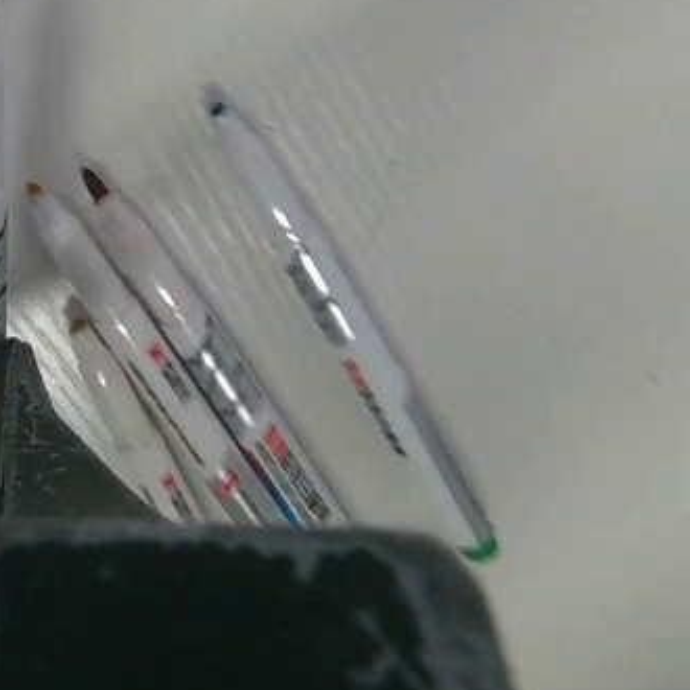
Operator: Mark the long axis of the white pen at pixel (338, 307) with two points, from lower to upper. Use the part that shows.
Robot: (487, 558) and (207, 88)
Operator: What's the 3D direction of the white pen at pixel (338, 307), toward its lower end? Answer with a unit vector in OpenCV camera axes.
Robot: (0.40, 0.72, 0.56)
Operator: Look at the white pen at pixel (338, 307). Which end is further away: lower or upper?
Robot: The lower end.
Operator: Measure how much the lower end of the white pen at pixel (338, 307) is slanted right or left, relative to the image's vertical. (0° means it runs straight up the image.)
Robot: 31 degrees right.
